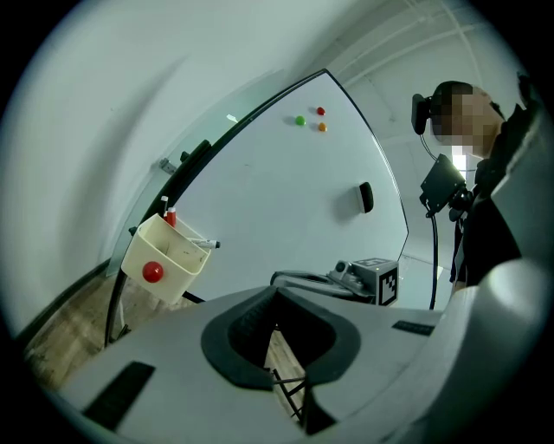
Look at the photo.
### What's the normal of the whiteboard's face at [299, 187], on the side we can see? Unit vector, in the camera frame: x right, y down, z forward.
[0.36, 0.12, -0.92]

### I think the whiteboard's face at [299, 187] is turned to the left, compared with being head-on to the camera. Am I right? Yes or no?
no

